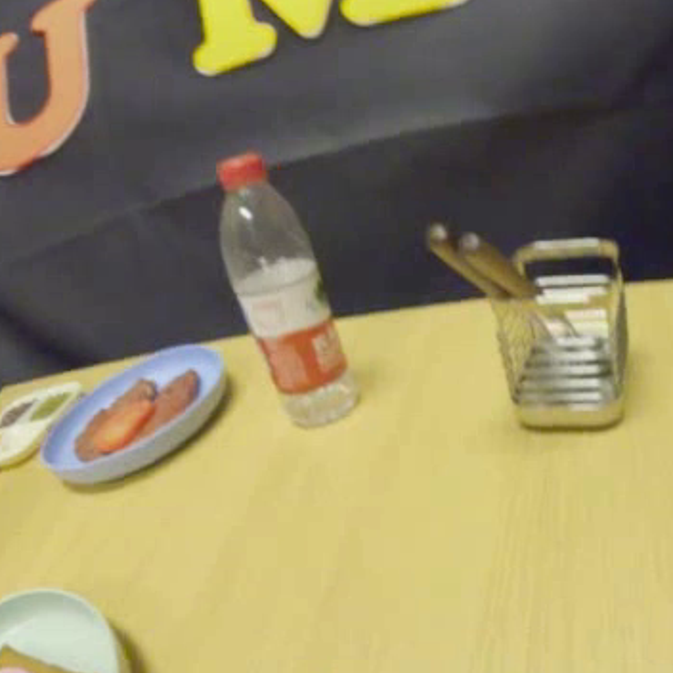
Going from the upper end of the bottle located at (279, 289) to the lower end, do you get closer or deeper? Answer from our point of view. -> Deeper.
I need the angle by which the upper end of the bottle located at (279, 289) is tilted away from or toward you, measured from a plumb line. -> 2 deg away from me.
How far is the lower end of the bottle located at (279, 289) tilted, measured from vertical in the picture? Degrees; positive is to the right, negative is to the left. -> 18
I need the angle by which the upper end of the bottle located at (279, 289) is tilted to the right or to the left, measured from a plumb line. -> 3 deg to the right.
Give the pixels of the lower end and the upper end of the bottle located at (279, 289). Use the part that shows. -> (328, 422) and (239, 155)
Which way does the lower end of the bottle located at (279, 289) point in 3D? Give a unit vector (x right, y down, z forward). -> (0.28, 0.91, 0.31)
